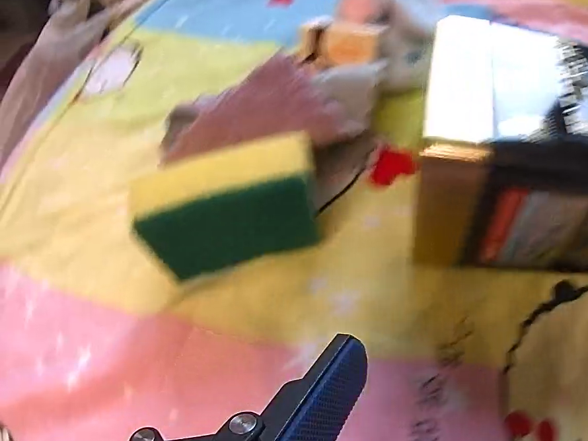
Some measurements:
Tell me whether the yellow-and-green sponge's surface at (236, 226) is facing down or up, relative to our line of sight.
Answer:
Down
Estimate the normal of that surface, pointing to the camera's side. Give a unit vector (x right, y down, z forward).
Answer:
x=0.19, y=0.82, z=-0.54
